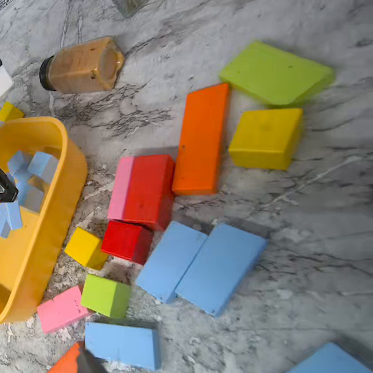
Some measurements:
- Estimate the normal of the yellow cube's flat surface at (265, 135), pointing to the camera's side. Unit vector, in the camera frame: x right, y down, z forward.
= [-0.24, -0.35, -0.91]
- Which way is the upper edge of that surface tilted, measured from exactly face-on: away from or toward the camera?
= away from the camera
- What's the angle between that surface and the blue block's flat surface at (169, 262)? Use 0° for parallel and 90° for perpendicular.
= 2 degrees
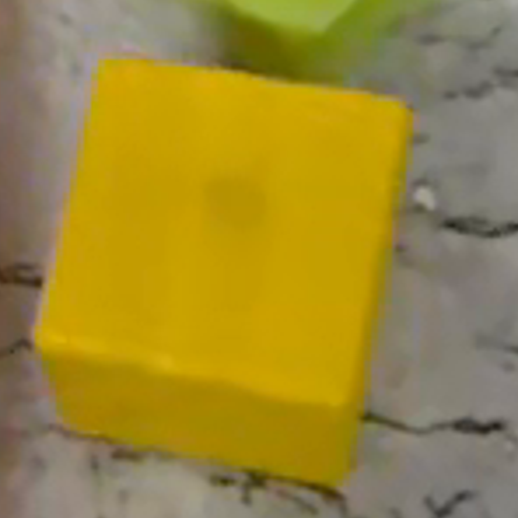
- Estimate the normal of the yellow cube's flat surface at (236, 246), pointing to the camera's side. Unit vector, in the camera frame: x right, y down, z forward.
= [-0.01, -0.36, -0.93]
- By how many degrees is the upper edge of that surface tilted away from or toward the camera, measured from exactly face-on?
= 22 degrees away from the camera
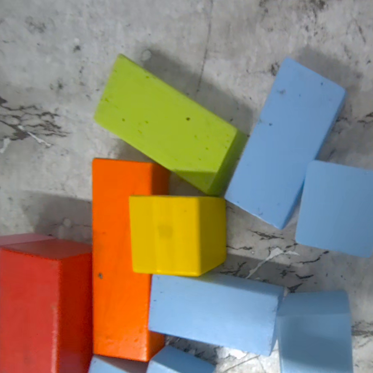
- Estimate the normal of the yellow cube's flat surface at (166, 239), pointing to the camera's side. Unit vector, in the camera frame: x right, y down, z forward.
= [-0.45, -0.05, -0.89]
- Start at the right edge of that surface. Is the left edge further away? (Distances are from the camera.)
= yes
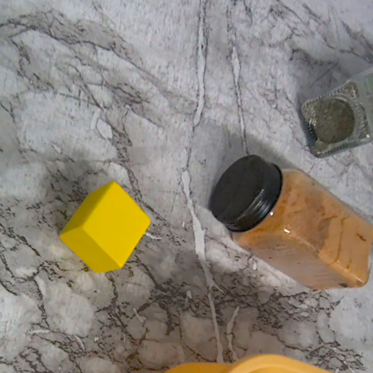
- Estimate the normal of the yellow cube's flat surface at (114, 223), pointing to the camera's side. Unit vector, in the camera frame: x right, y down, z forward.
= [0.63, -0.19, -0.76]
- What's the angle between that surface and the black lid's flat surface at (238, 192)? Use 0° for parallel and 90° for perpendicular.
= 88 degrees
